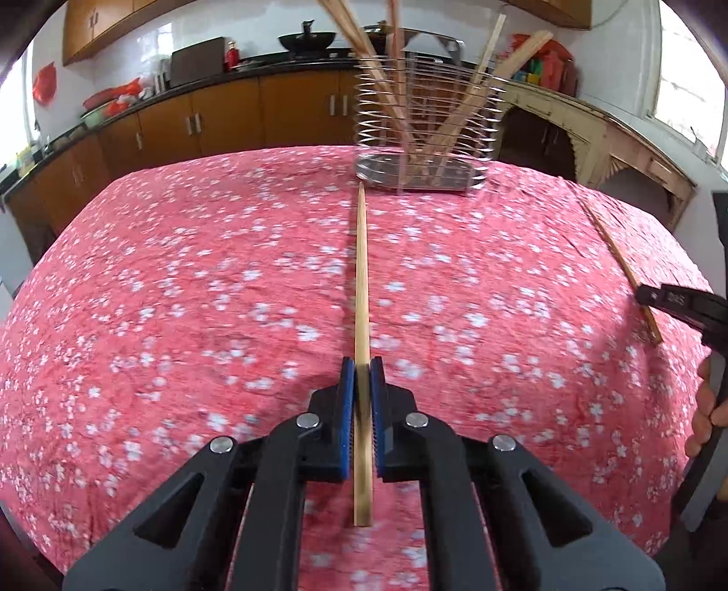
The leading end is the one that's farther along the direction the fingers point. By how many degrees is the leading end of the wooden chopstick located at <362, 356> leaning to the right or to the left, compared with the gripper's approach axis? 0 degrees
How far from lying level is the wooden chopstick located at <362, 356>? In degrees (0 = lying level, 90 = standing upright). 1 degree
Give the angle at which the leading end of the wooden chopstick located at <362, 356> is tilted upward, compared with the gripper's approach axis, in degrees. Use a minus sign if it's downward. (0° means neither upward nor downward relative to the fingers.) 31
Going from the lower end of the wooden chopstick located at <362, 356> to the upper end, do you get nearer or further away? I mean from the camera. further away
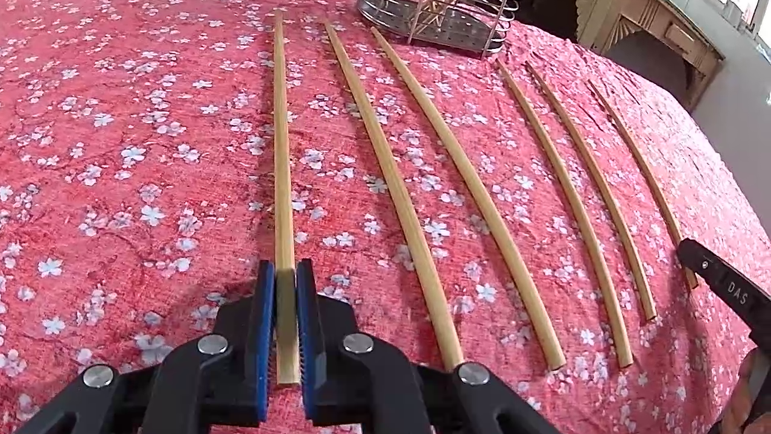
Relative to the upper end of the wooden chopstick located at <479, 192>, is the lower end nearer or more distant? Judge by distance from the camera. nearer
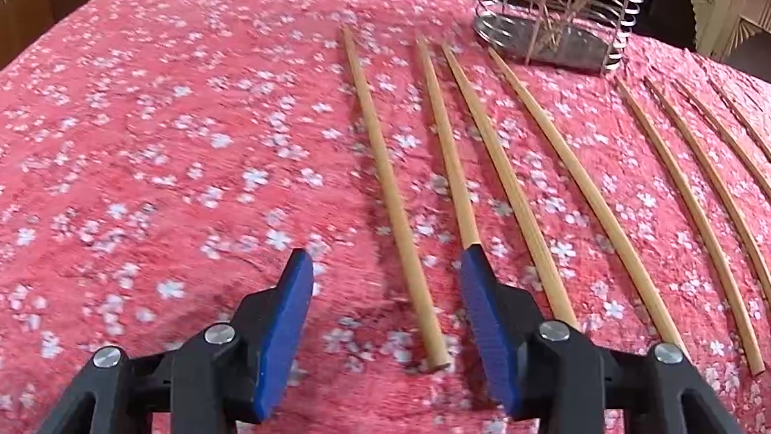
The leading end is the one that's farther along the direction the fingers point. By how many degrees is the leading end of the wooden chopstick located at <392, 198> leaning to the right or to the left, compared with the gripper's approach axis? 12 degrees left
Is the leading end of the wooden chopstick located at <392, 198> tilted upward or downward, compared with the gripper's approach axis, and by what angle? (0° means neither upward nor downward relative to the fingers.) 26 degrees up
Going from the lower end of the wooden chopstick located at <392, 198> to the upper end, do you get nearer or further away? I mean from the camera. further away
